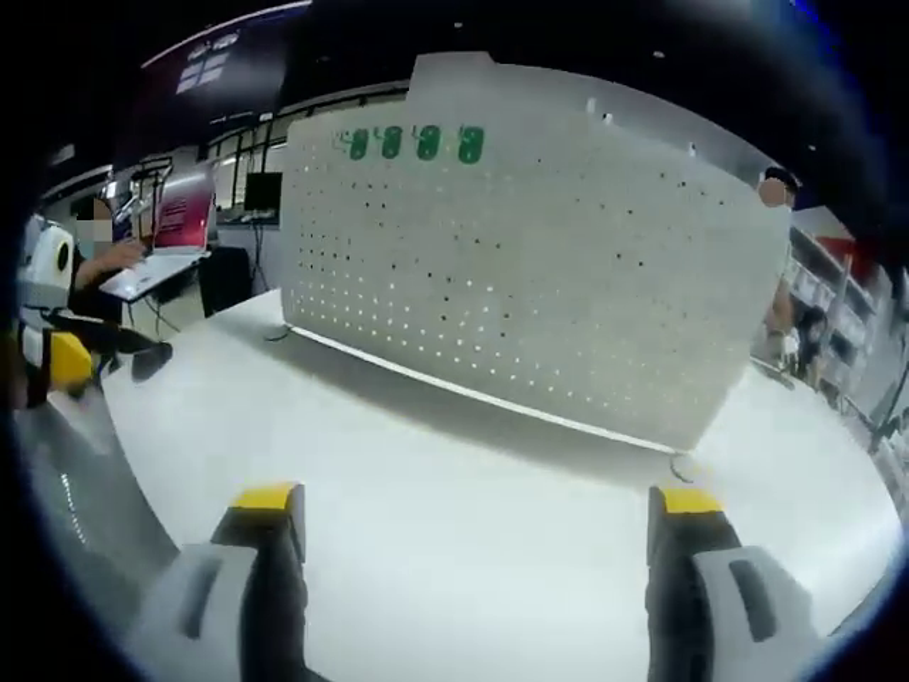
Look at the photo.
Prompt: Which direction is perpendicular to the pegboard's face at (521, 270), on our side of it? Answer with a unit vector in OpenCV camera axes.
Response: (-0.35, 0.39, -0.85)

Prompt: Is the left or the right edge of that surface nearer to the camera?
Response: the right edge

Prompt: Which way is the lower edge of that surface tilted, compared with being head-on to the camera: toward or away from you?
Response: away from me

